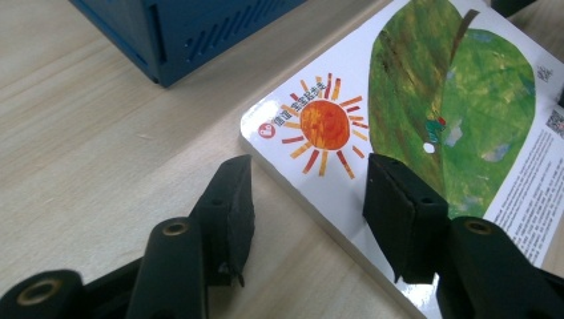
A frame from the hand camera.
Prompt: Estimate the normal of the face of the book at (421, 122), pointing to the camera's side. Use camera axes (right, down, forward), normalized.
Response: x=0.19, y=-0.35, z=-0.92

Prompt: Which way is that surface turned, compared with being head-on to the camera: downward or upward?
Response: Up.

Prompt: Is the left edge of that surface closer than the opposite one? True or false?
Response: True.

